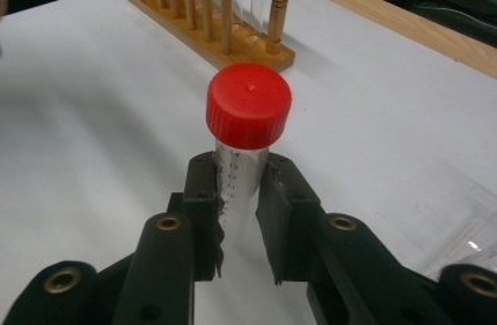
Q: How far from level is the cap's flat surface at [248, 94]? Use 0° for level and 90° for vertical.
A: 4°
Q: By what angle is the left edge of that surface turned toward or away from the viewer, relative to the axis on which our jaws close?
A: 2° away from the viewer
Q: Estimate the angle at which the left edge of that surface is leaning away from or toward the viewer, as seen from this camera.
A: 6° toward the viewer
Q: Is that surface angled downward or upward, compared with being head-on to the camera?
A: Upward
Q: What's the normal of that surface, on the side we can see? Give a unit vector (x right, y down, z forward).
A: (0.09, -0.51, -0.85)
